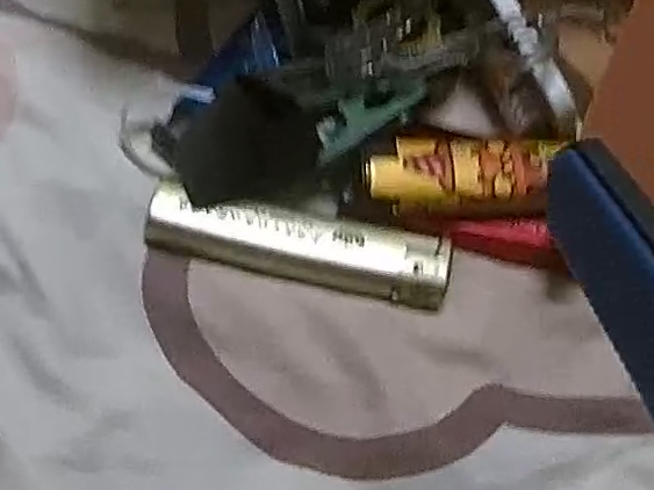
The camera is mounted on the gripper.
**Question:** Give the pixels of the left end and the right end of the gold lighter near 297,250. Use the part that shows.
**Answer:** 146,218 and 450,273

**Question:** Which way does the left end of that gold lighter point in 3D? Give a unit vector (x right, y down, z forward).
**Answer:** [-0.98, -0.18, -0.05]

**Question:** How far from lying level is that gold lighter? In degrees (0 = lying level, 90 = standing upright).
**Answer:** 4 degrees.

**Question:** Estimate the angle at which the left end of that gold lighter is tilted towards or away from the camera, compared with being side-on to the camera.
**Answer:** 1 degree towards the camera.

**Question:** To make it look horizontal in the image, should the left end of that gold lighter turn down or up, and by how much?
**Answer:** Turn it 10 degrees down.

